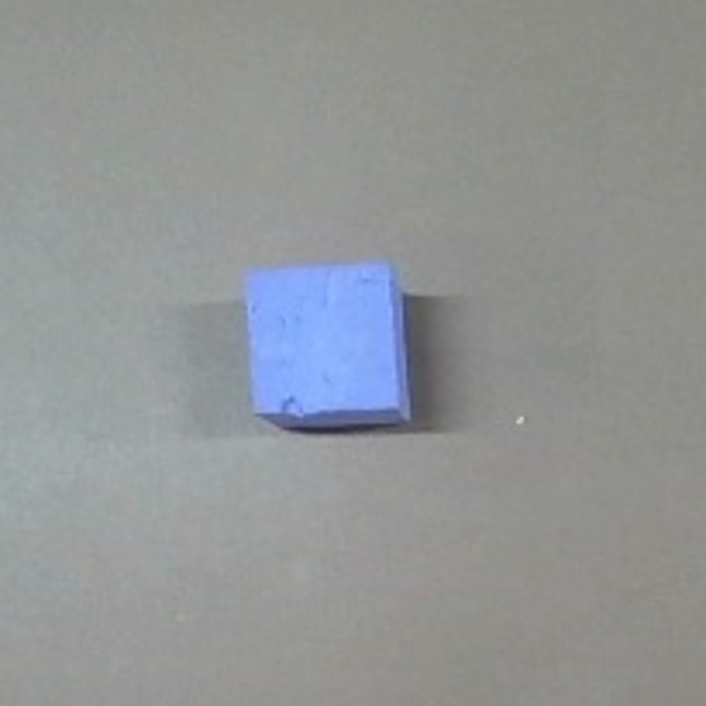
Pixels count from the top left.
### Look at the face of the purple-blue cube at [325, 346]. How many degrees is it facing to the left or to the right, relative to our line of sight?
to the left by 2°

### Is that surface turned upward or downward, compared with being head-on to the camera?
upward

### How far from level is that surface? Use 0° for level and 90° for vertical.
6°

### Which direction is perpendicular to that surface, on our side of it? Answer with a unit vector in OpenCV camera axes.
[-0.02, -0.15, -0.99]

